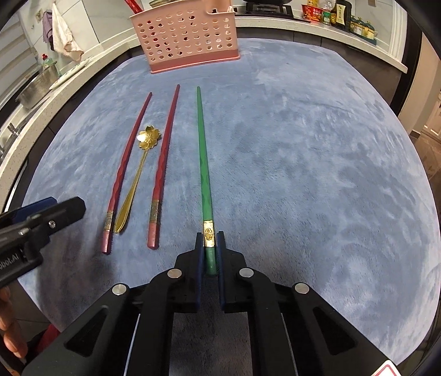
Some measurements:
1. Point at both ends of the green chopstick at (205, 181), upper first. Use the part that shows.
(198, 86) and (212, 275)
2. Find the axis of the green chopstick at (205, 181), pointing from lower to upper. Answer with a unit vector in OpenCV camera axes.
x=-0.11, y=-0.85, z=0.51
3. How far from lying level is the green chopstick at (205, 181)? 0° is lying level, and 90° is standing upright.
1 degree
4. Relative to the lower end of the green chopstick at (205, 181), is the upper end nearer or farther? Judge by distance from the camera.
farther
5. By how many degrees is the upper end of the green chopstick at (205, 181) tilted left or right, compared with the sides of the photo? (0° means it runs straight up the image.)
4 degrees left
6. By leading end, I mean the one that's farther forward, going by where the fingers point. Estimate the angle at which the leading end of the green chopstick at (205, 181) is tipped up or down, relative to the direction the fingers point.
46 degrees up
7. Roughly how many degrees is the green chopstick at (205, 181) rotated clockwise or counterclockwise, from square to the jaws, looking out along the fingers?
7 degrees counterclockwise
